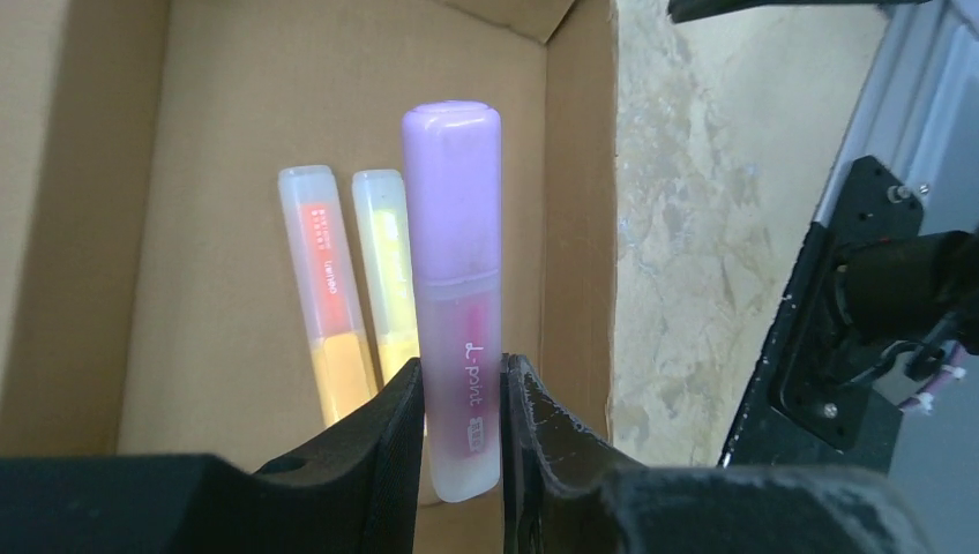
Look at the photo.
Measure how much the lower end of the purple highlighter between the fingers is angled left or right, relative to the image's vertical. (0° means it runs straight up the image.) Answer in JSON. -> {"direction": "right", "degrees": 2}
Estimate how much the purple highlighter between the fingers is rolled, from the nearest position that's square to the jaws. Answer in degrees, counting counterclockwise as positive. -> 1
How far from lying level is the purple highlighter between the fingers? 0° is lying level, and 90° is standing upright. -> 26 degrees
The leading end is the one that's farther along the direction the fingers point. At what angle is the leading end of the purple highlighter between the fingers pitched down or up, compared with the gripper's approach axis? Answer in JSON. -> {"direction": "up", "degrees": 63}
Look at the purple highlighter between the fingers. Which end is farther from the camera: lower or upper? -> the lower end
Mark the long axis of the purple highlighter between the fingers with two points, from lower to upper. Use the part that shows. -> x=464, y=501 and x=450, y=102
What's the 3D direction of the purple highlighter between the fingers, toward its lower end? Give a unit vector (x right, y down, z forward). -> [0.01, 0.94, 0.35]
